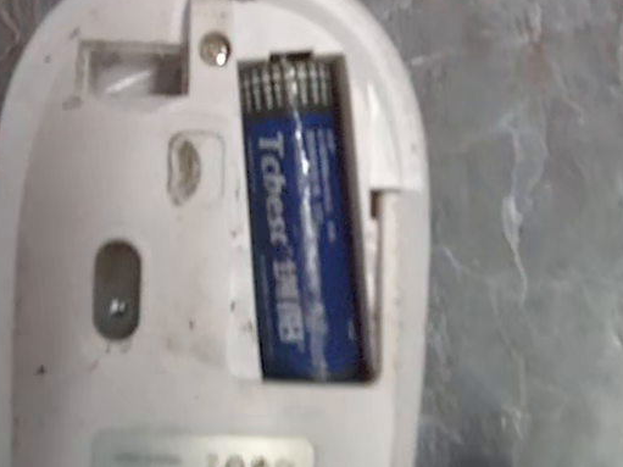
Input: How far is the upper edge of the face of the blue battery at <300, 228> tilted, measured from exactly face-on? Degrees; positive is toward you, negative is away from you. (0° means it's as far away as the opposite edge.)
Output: -5
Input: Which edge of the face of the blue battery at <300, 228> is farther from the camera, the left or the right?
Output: The right edge
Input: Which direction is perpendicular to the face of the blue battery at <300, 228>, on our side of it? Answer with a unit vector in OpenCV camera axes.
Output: (0.21, -0.08, -0.97)
